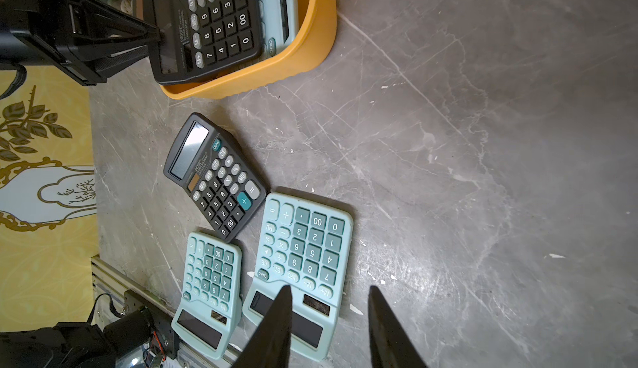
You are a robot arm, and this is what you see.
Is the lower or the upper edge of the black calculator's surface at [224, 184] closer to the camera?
upper

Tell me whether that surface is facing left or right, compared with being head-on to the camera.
left

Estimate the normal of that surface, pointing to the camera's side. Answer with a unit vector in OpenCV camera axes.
x=-0.40, y=0.22, z=-0.89

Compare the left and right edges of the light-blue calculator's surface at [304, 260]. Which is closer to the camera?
right

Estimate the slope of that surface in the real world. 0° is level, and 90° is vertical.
8°

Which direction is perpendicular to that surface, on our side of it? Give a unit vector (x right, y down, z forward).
x=-0.46, y=-0.03, z=-0.89

